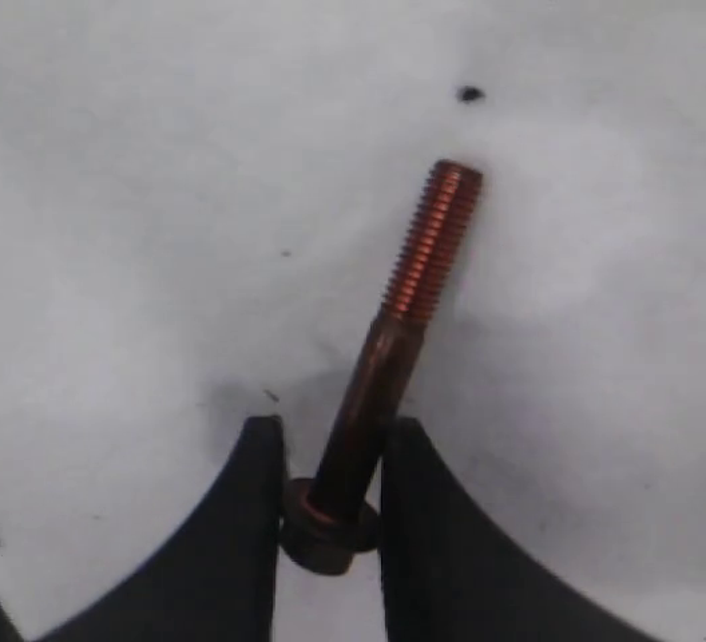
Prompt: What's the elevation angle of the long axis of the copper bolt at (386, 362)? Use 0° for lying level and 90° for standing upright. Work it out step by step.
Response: Ends: lower (309, 569); upper (461, 164)
Axis, upper to lower (right, down, forward): (-0.34, 0.93, 0.16)
Up: (-0.10, 0.44, -0.89)
Result: 17°

